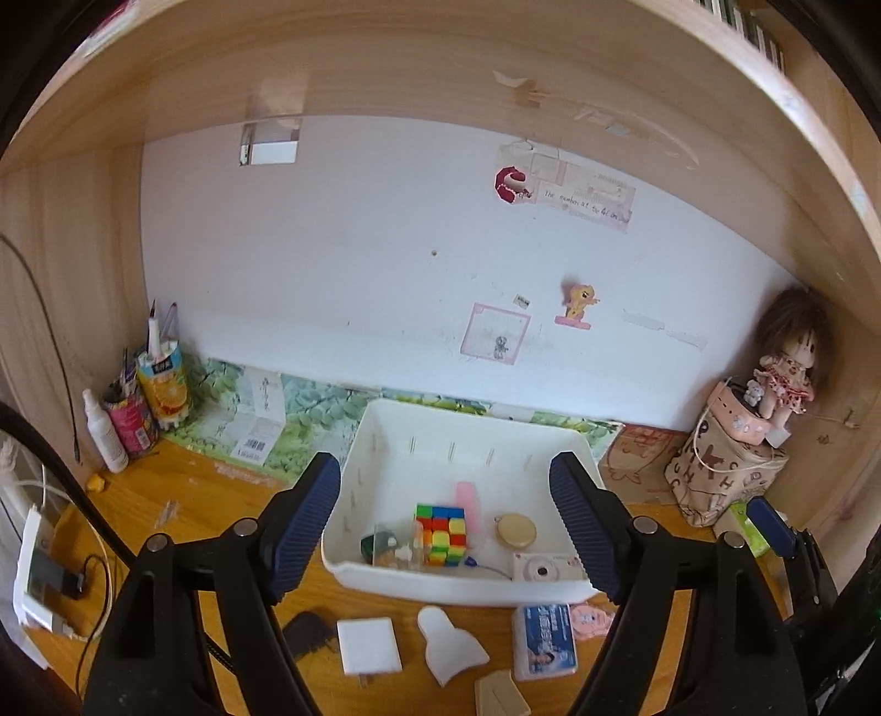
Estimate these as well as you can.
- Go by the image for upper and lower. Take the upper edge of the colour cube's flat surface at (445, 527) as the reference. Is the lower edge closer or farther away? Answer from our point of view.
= closer
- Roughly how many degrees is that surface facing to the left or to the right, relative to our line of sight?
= right by 13°
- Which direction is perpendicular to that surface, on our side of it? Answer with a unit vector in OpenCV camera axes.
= x=0.18, y=-0.85, z=-0.49
